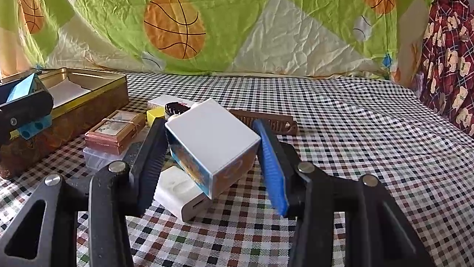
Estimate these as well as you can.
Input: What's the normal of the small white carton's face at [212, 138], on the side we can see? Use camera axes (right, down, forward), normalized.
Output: [0.11, -0.54, -0.83]
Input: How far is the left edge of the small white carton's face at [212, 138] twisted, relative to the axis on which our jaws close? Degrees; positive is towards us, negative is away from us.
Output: 1
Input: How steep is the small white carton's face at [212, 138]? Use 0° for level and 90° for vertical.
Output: 27°.
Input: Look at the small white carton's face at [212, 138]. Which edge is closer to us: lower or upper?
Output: Lower.
